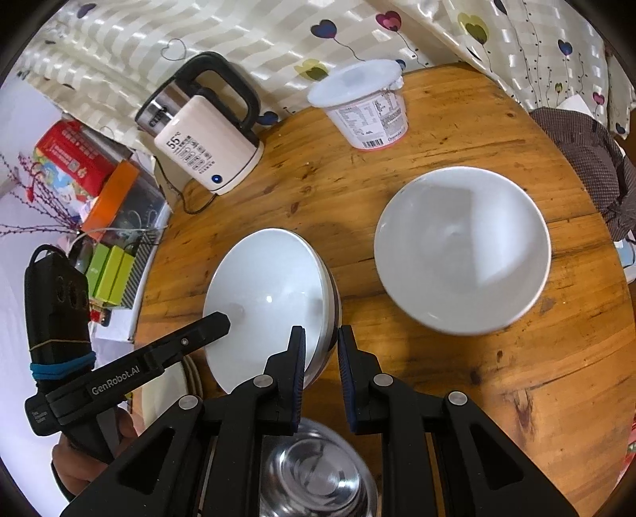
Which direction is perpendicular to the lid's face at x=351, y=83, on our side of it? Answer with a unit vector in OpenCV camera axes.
x=-0.50, y=-0.43, z=-0.76
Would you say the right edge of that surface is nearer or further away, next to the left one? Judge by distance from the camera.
Nearer.
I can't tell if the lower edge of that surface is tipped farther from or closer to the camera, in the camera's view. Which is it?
Closer.
